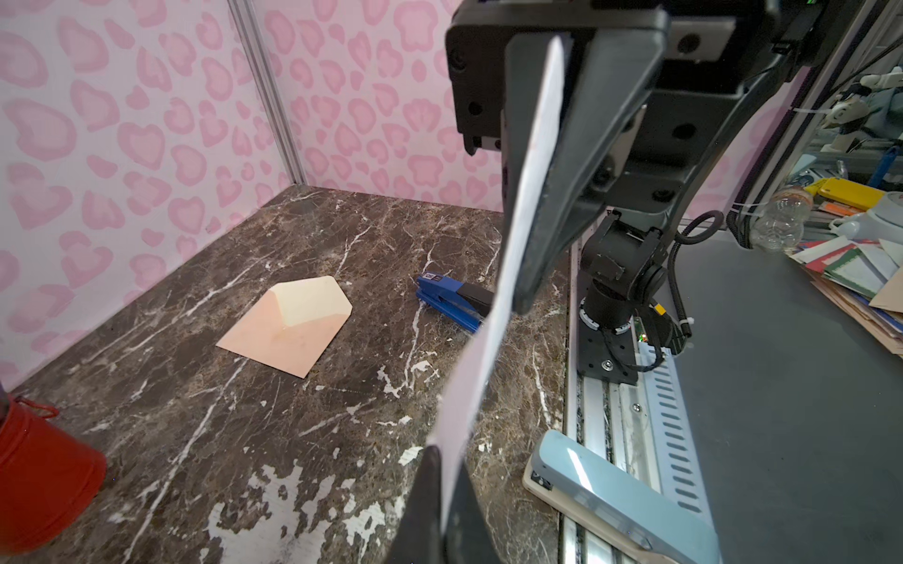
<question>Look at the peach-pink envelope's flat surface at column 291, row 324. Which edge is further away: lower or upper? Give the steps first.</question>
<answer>Normal (right, down, forward): (-0.02, -0.74, -0.67)
Result: the upper edge</answer>
